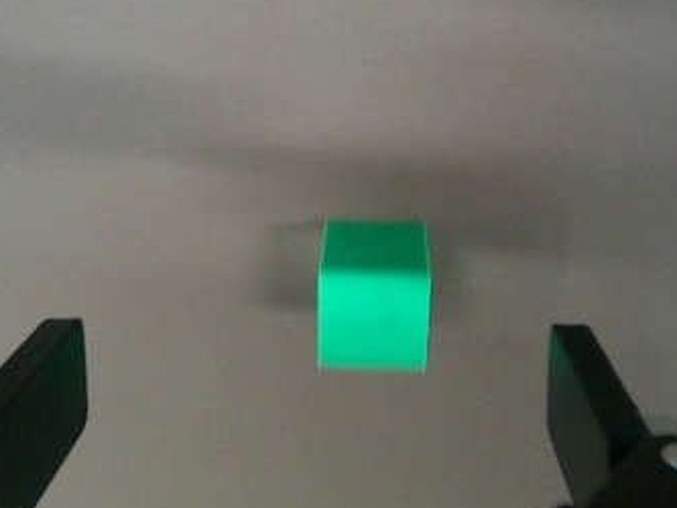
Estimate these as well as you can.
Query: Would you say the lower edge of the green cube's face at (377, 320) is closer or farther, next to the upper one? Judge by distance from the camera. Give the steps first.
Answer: Normal (right, down, forward): [-0.05, 0.36, -0.93]
Result: farther
